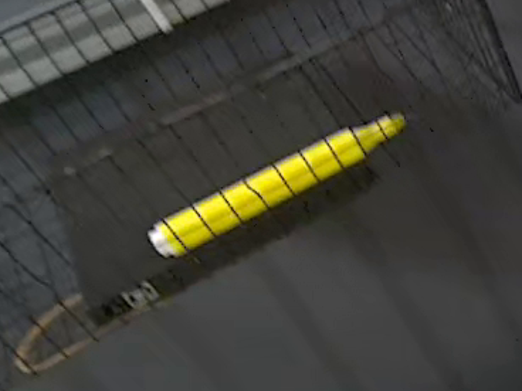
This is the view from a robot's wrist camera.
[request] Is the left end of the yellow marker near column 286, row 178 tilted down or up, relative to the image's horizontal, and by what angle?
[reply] Down by 27 degrees.
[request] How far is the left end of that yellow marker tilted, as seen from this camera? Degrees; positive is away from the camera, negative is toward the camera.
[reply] -1
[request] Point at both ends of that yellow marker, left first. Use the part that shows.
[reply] column 152, row 247 and column 405, row 118
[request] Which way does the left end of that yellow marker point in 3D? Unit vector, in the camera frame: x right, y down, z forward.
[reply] x=-0.87, y=0.49, z=0.00
